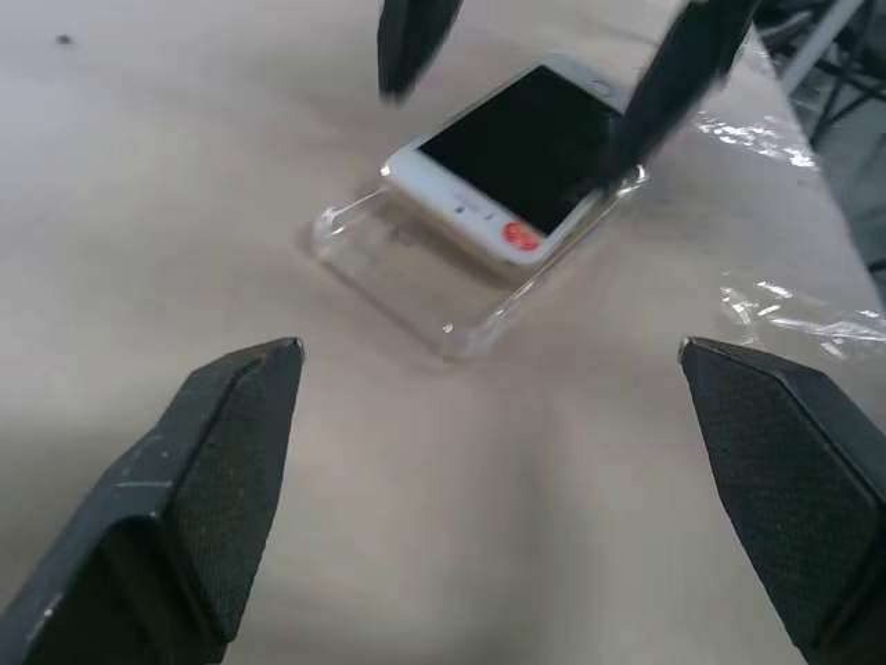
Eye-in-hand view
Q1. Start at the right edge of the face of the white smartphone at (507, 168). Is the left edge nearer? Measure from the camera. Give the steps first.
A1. Normal (right, down, forward): [0.19, -0.56, -0.81]
Result: yes

